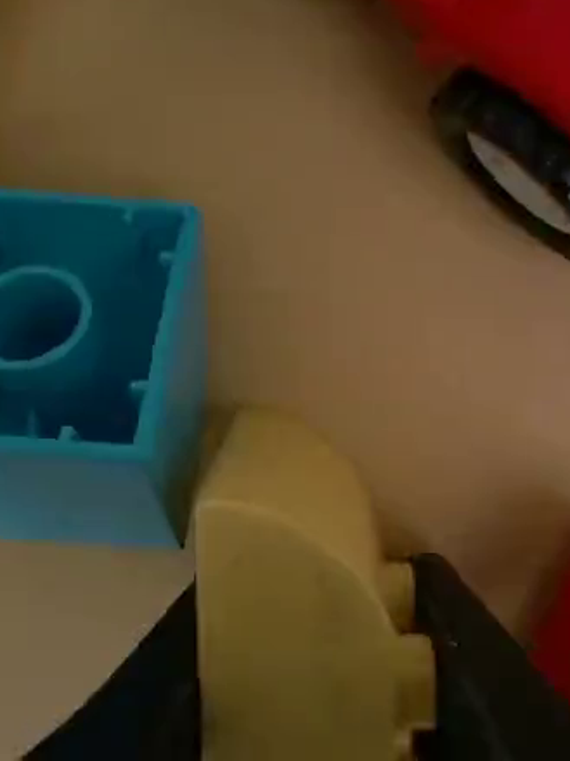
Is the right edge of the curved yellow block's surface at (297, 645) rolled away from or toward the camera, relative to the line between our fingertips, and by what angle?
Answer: 2 degrees away from the camera
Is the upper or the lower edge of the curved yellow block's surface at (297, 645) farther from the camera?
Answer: The lower edge
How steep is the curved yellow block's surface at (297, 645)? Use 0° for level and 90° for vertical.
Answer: 5 degrees
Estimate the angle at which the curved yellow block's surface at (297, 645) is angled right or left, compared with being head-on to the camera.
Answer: 0 degrees
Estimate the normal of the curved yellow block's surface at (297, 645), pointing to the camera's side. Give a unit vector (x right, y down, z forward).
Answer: [-0.03, 0.15, -0.99]
